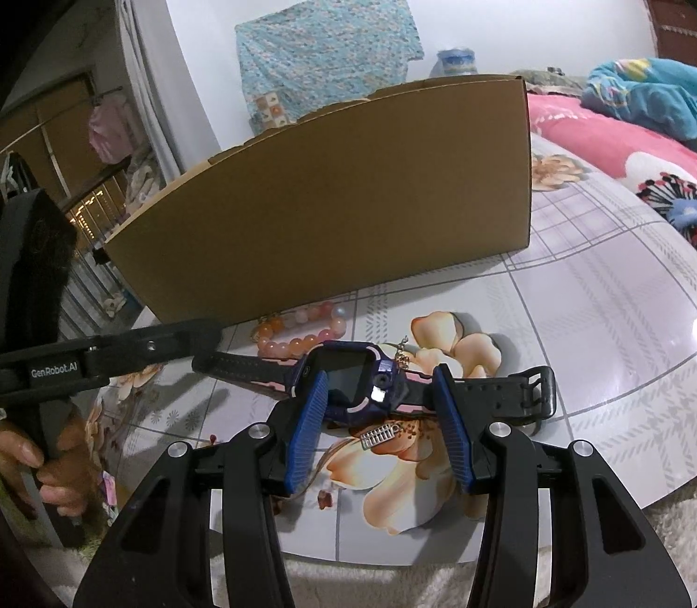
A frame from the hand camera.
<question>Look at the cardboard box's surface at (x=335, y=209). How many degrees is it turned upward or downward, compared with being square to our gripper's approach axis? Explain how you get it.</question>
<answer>Normal (right, down, forward): [0.01, 0.70, -0.71]
Fingers: [0.11, -0.24, 0.96]
Result: 31 degrees down</answer>
